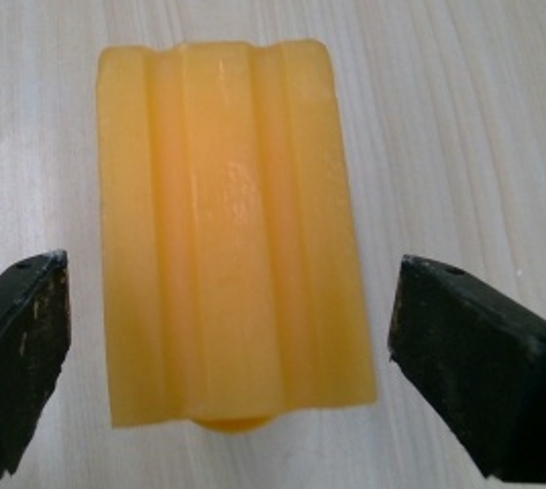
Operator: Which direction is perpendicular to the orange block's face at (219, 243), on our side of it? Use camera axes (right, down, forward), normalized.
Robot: [0.21, -0.15, -0.97]
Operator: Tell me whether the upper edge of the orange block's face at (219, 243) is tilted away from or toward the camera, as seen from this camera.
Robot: away
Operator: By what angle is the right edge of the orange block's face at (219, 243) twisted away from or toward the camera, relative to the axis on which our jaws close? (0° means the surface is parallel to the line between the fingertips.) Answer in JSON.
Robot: {"direction": "away", "degrees": 1}
